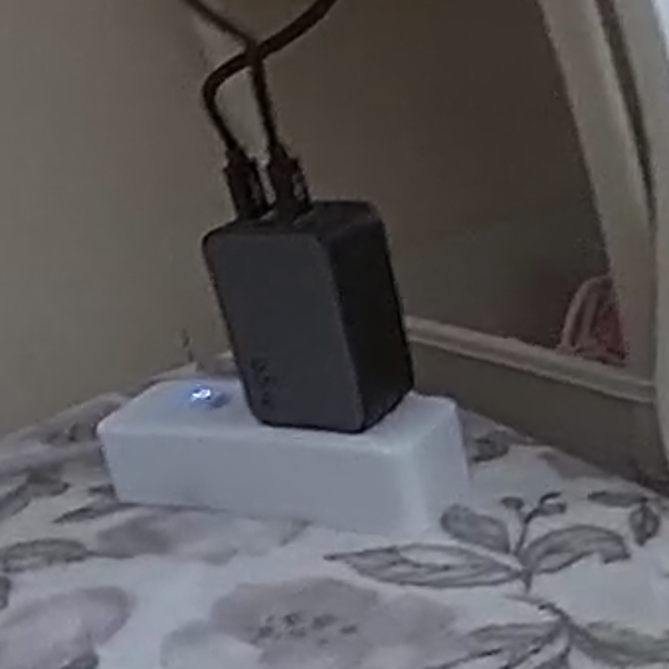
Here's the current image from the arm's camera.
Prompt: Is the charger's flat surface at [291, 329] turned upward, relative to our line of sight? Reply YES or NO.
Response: NO

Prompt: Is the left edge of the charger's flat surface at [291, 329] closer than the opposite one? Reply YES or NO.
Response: NO

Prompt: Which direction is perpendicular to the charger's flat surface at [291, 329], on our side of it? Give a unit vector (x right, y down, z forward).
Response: (-0.37, 0.38, -0.85)

